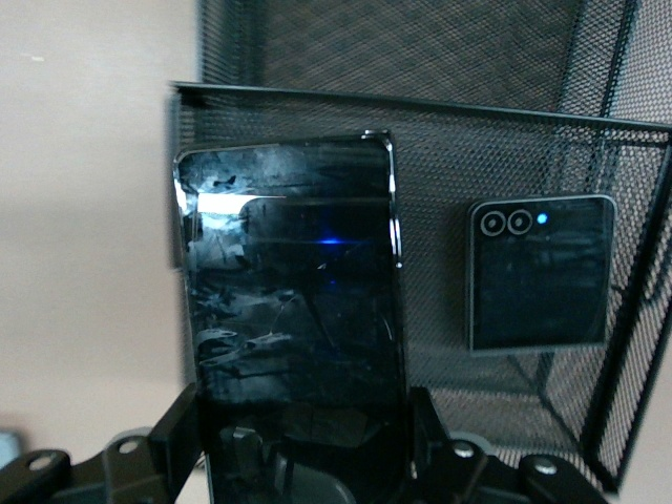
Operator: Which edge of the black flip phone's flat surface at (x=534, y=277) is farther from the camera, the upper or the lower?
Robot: lower
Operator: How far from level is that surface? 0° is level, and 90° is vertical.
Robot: 2 degrees
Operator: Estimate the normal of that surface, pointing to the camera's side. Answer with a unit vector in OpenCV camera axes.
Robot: [-0.04, 0.23, -0.97]
